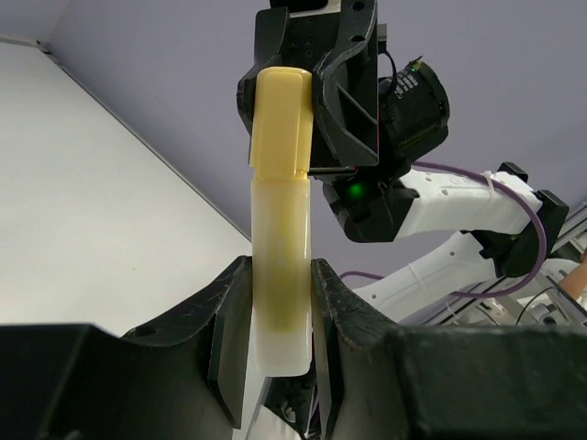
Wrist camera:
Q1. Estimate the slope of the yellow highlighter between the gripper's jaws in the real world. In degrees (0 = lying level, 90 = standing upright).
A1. 44 degrees

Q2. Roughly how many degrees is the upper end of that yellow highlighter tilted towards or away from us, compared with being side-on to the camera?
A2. towards by 5 degrees

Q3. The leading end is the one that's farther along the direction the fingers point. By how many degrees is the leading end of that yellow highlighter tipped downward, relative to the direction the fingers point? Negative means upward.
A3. -44

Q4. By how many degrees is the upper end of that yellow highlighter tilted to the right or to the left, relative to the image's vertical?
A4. 0 degrees

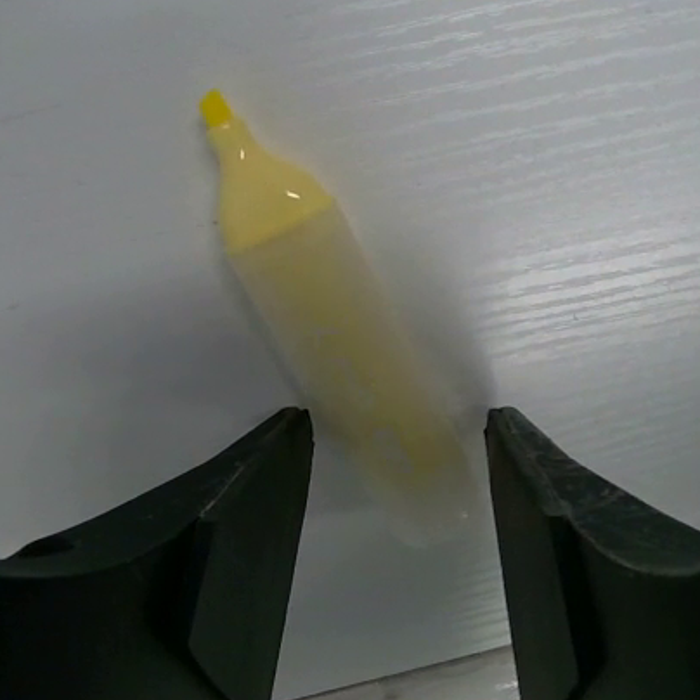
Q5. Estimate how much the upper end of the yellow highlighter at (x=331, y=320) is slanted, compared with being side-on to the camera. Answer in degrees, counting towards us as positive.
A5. 19

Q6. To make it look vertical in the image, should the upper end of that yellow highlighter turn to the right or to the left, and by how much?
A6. turn it right by 30 degrees

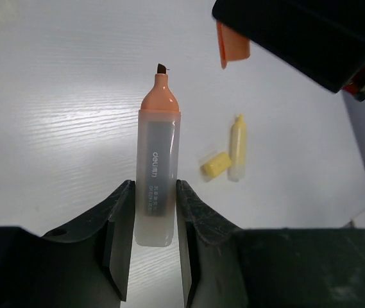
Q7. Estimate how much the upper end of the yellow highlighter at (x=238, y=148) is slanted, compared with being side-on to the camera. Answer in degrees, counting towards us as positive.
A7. -21

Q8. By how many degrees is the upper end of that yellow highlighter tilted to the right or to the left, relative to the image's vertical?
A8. right by 2 degrees

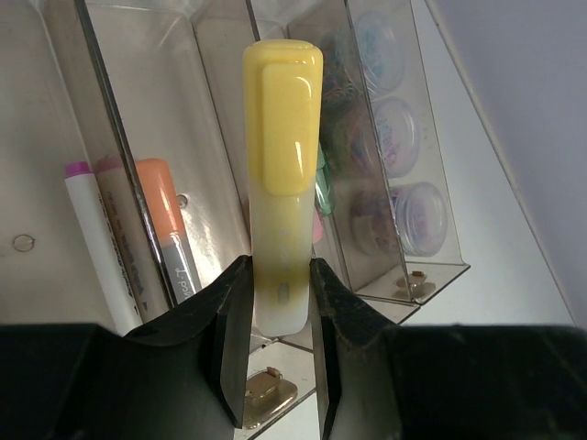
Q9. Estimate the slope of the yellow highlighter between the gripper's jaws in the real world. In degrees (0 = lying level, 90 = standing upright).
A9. 27 degrees

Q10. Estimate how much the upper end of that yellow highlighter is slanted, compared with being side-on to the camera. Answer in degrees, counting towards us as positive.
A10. 31

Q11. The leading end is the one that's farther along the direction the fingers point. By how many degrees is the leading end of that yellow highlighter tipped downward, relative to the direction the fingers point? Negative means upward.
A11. -70

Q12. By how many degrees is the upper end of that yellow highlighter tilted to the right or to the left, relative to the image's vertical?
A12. left by 1 degree

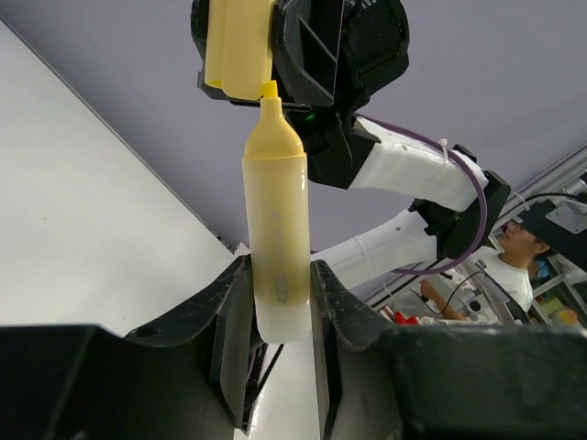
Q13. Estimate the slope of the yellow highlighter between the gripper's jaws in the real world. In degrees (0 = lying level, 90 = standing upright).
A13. 38 degrees

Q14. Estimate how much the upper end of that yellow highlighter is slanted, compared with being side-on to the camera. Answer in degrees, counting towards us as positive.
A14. 16

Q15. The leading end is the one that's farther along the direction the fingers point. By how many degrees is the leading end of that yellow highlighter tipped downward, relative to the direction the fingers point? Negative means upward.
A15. -55

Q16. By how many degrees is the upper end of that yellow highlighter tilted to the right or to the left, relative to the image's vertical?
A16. left by 3 degrees

